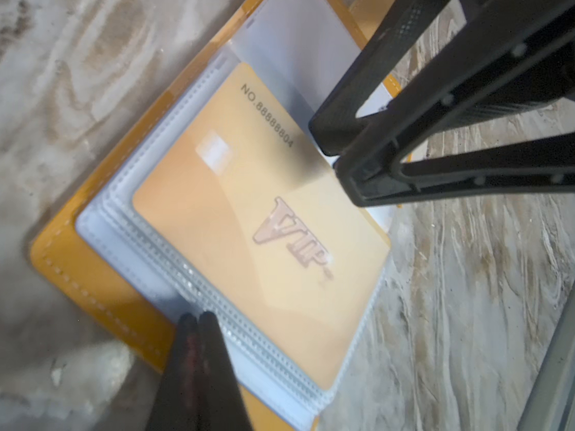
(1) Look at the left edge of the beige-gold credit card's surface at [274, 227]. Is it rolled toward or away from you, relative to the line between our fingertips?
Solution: toward me
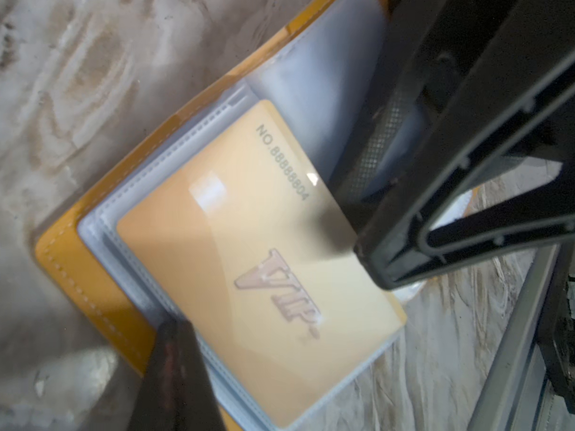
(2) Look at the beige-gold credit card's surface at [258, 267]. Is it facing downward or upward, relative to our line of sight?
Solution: downward
